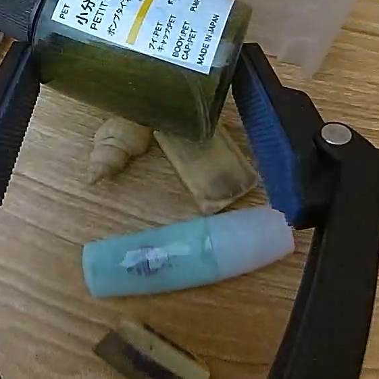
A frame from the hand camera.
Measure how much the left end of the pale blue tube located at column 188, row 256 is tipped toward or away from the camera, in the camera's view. Toward by 3°
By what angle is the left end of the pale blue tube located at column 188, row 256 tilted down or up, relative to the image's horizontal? Down by 13°
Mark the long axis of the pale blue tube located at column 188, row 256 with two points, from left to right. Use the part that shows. column 83, row 274 and column 290, row 225
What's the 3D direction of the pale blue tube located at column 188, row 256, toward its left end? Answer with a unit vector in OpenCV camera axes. x=-0.97, y=0.24, z=-0.08
